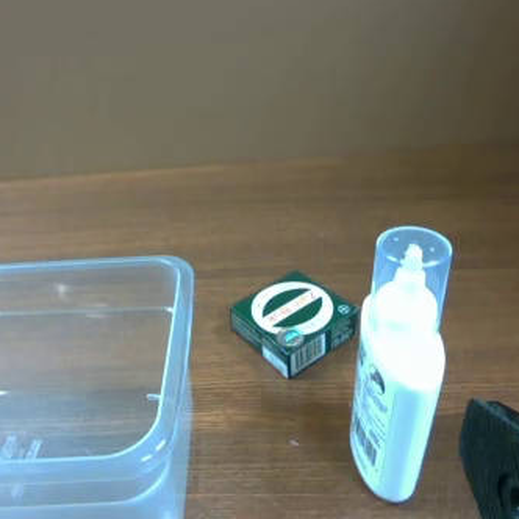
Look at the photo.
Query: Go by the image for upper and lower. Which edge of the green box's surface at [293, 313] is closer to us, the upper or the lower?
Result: lower
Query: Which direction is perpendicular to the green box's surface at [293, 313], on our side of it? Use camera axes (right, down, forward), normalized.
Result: x=-0.06, y=-0.80, z=-0.60
